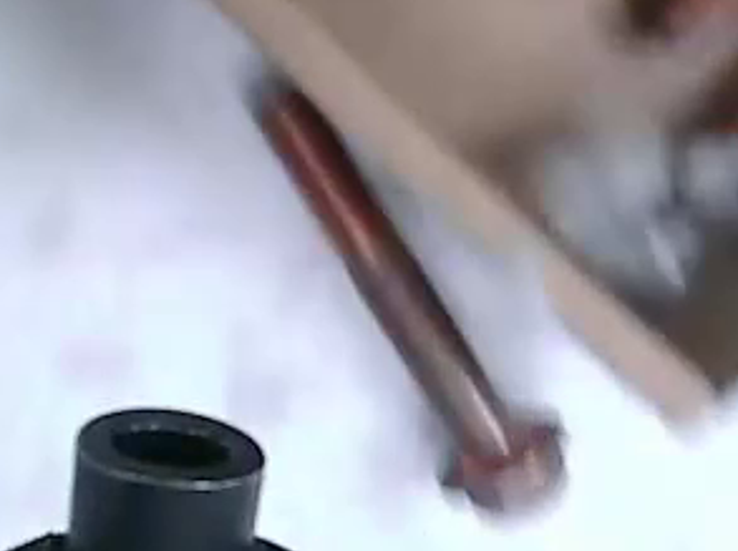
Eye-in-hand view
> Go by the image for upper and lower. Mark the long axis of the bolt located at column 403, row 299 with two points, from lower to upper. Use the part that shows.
column 530, row 509 and column 275, row 86
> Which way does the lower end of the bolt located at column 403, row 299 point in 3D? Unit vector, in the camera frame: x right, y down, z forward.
[0.52, 0.84, 0.18]
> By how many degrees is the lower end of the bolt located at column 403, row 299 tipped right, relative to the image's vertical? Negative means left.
31
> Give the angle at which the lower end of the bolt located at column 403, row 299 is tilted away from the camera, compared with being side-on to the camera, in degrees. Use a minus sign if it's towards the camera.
13
